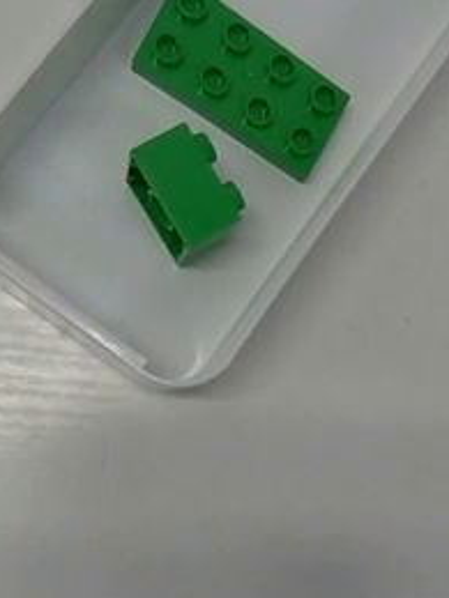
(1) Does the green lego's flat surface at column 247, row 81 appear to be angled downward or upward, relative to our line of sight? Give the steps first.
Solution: Normal (right, down, forward): (0.13, -0.10, -0.99)
Result: Up.
